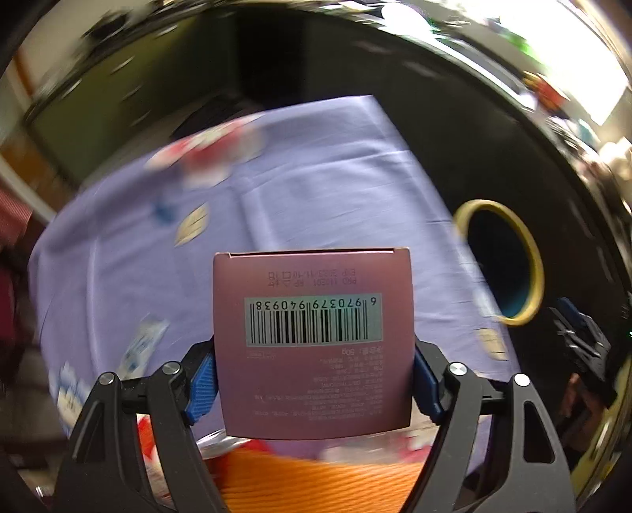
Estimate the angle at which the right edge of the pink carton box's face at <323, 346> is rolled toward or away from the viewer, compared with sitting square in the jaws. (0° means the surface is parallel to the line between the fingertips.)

1 degree away

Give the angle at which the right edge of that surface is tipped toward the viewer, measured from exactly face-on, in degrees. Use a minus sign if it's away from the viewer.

-4

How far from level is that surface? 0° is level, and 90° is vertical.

11 degrees

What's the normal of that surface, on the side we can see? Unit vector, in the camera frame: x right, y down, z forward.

(0.04, -0.18, -0.98)

